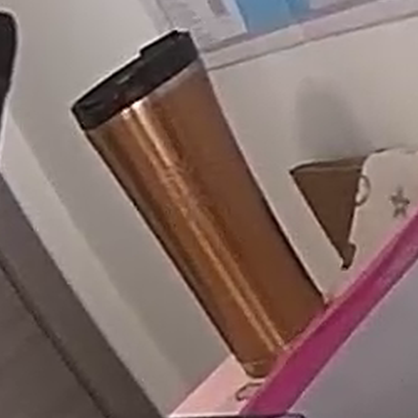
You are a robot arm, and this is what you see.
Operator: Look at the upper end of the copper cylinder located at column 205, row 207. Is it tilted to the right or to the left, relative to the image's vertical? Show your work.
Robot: Ends: upper column 126, row 58; lower column 294, row 352
Result: left
